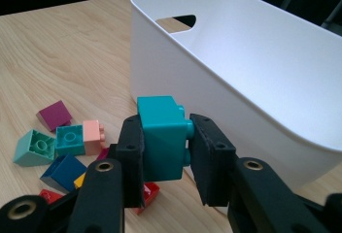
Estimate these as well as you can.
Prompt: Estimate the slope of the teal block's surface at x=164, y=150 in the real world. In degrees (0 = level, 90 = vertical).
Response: 63°

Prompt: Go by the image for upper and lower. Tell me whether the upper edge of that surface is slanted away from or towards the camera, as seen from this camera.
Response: towards the camera

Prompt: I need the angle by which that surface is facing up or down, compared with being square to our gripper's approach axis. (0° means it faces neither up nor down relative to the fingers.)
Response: 3° down

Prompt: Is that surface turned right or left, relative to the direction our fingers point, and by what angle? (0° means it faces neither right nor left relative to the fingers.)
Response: 6° right

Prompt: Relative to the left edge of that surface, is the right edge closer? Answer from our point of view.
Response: no

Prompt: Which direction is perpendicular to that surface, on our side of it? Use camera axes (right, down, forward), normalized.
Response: x=0.21, y=0.35, z=-0.91

